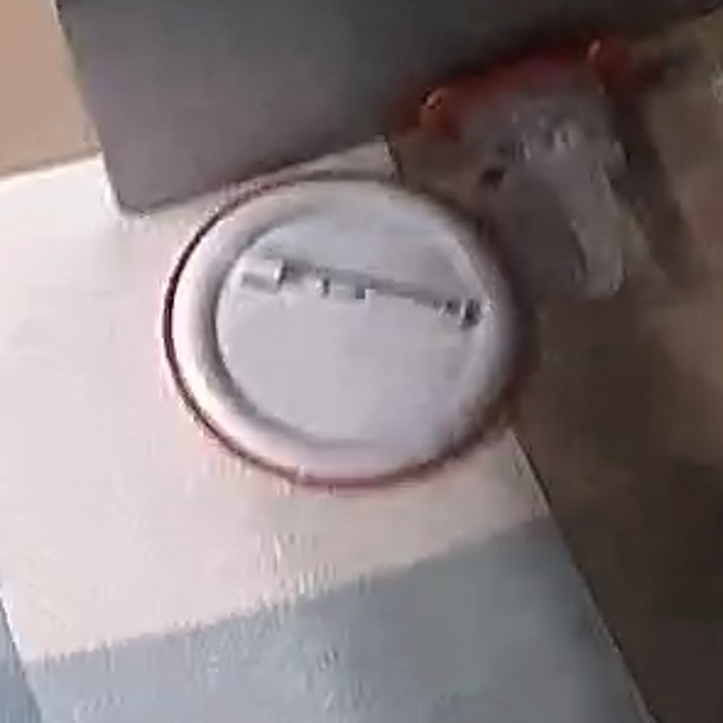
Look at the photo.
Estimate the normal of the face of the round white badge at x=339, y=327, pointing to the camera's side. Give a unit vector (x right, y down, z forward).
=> x=0.04, y=-0.18, z=-0.98
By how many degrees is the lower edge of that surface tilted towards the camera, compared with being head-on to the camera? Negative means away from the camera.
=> 12
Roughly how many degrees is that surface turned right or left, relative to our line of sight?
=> Right by 2°.
